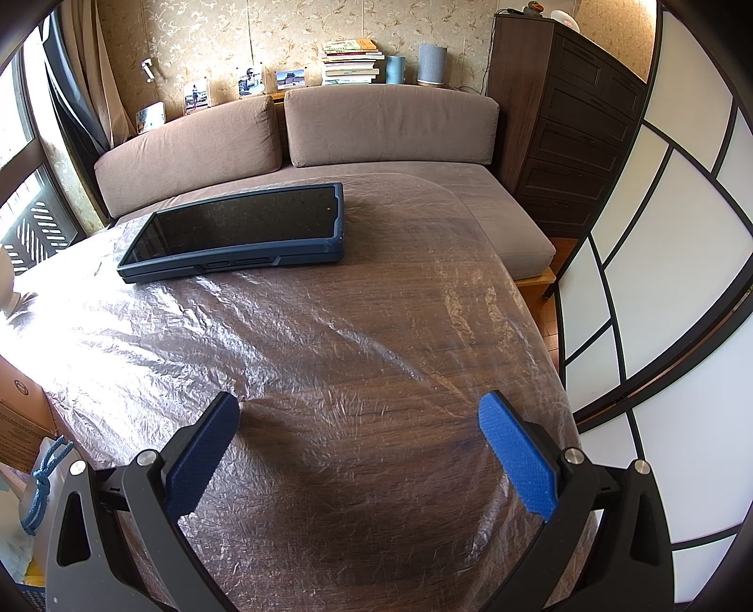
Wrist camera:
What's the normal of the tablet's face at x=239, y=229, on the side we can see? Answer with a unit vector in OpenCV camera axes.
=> x=0.05, y=-0.60, z=-0.80
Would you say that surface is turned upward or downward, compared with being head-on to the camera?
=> Up.
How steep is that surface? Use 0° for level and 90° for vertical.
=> 1°.
